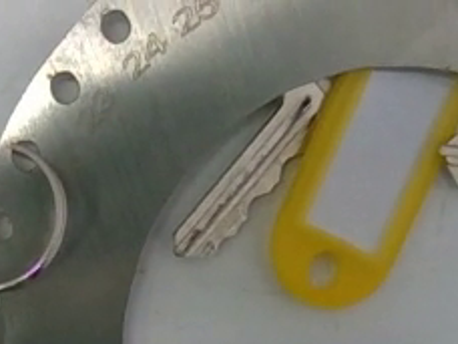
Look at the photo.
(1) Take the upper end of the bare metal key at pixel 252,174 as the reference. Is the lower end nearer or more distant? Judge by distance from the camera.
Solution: nearer
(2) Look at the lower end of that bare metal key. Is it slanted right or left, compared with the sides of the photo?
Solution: left
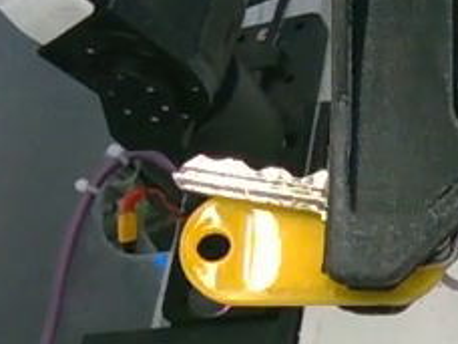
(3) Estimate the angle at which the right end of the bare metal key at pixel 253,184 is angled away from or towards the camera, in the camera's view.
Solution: 10 deg towards
